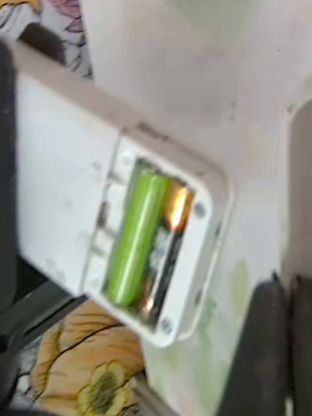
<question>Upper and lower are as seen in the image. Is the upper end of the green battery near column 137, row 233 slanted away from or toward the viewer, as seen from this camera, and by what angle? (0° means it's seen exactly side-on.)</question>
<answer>35° toward</answer>
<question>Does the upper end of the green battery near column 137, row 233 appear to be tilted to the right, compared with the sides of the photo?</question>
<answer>yep</answer>
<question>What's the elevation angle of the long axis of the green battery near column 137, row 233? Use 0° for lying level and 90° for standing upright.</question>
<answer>15°</answer>
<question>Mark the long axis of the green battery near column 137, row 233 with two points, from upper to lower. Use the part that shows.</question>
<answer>column 155, row 167 and column 118, row 306</answer>
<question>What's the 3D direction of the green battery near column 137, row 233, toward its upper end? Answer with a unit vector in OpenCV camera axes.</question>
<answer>(0.22, -0.82, -0.53)</answer>
